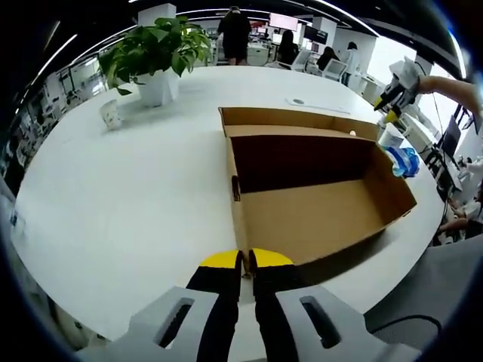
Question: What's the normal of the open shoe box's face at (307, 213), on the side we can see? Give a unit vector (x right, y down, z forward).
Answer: (0.05, -0.61, -0.79)

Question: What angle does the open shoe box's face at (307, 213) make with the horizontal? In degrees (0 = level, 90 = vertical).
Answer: 0 deg

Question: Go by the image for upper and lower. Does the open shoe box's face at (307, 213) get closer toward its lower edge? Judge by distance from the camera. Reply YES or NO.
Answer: YES

